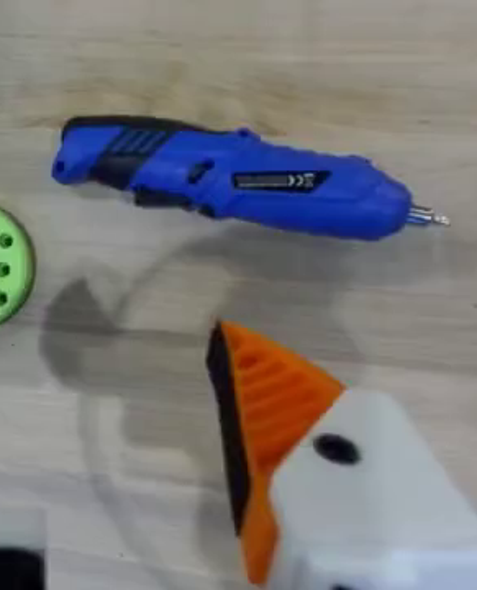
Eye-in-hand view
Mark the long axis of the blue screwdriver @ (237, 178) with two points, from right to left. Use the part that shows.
(448, 222) and (59, 140)

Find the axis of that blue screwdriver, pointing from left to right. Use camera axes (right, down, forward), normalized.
x=0.96, y=0.27, z=0.04

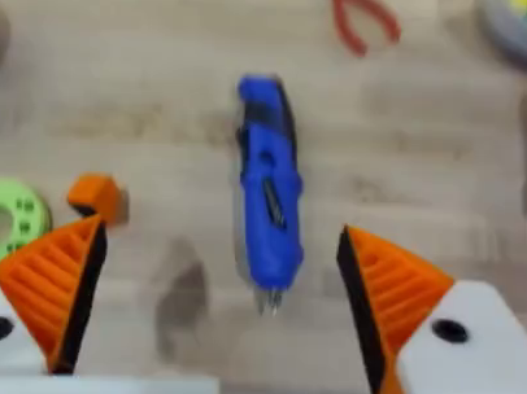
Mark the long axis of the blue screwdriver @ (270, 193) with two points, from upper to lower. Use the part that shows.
(264, 74) and (276, 312)

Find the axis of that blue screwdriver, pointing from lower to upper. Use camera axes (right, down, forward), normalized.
x=-0.04, y=-0.94, z=0.34

